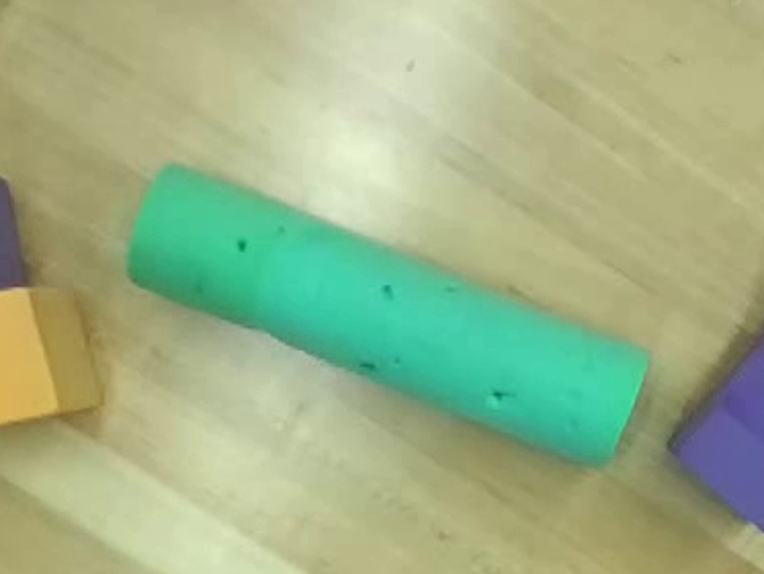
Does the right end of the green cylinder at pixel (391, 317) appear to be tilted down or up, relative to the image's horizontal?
Down.

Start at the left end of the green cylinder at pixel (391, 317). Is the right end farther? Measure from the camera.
No.

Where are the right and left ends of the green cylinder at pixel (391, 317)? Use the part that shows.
(627, 422) and (141, 206)

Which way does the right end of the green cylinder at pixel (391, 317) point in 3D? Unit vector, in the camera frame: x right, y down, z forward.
(0.90, 0.38, -0.19)

